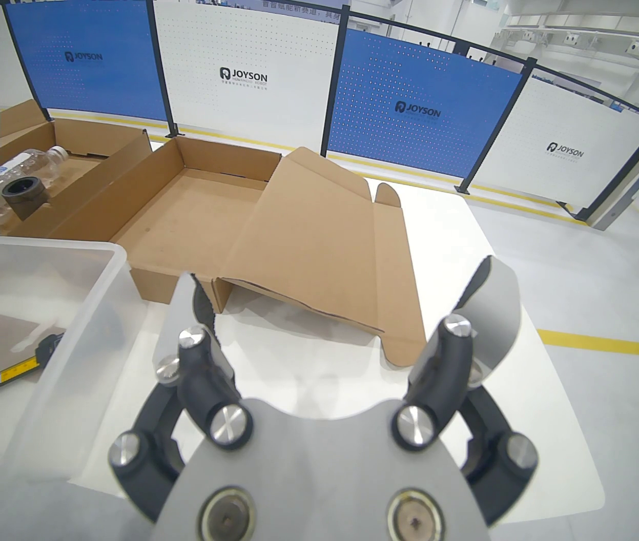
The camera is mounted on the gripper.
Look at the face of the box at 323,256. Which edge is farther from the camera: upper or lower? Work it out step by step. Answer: Normal (right, down, forward): (0.40, -0.58, -0.71)
Result: Upper
